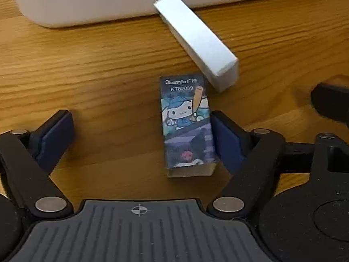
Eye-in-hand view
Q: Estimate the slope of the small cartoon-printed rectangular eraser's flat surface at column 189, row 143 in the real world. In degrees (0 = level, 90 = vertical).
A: 6°
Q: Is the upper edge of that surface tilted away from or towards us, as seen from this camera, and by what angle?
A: 17° away
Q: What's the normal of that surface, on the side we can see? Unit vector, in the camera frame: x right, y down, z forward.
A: x=0.00, y=-0.33, z=-0.94
